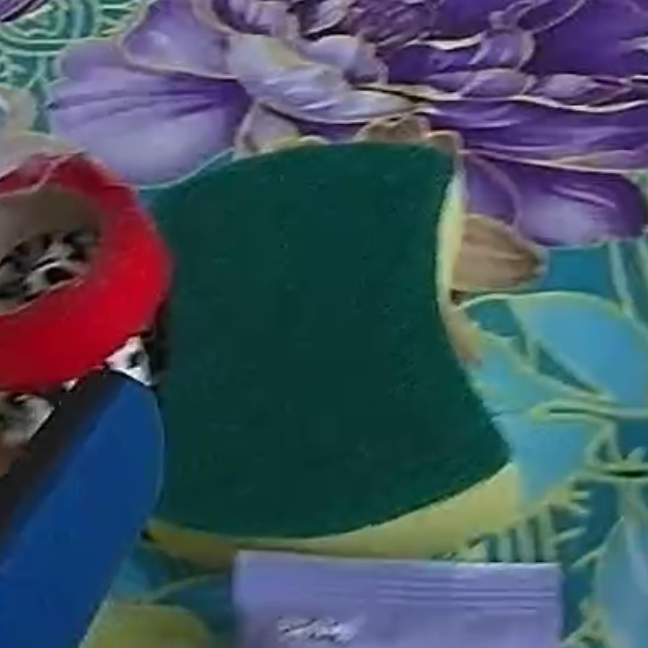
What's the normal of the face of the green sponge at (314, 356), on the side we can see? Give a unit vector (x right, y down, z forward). x=-0.20, y=-0.54, z=-0.82
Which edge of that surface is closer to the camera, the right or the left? the right edge
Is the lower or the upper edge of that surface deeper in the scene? the upper edge
